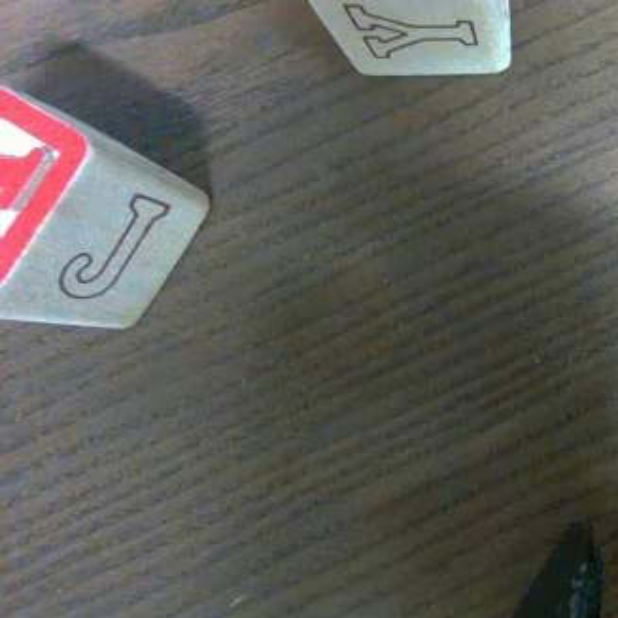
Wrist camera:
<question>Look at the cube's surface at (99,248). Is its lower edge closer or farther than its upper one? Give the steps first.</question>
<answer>Normal (right, down, forward): (0.78, 0.50, -0.38)
Result: Farther.</answer>
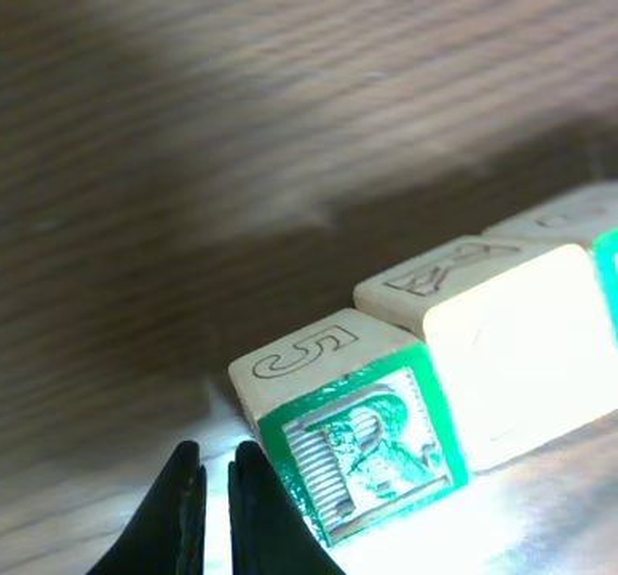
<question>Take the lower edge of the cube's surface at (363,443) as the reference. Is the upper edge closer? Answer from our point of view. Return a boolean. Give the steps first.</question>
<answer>Normal (right, down, forward): (0.23, 0.08, -0.97)
Result: True</answer>
